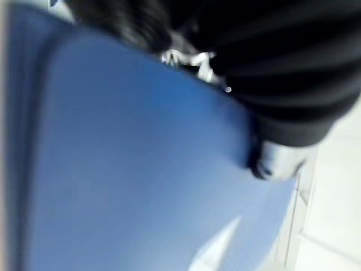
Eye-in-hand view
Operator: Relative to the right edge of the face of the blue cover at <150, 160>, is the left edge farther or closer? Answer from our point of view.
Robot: Closer.
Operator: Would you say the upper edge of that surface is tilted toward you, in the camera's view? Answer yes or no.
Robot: Yes.
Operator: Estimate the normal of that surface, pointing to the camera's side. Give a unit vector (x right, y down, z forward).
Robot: x=0.50, y=0.27, z=-0.82
